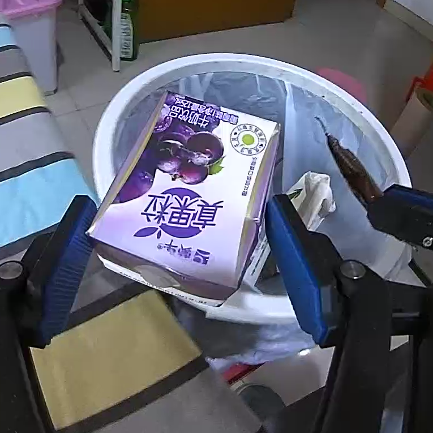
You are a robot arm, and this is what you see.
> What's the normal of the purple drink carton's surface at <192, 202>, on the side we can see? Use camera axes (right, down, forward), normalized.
(0.17, -0.40, -0.90)
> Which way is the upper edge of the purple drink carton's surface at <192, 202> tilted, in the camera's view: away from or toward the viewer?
away
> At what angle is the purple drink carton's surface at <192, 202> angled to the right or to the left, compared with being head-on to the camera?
right by 7°
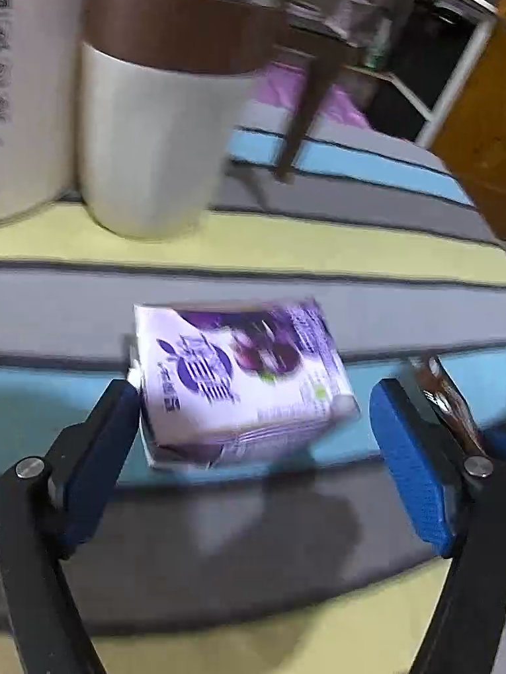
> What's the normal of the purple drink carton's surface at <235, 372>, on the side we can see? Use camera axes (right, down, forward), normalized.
(0.23, -0.53, -0.82)
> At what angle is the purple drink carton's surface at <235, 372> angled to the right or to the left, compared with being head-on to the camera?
right by 13°
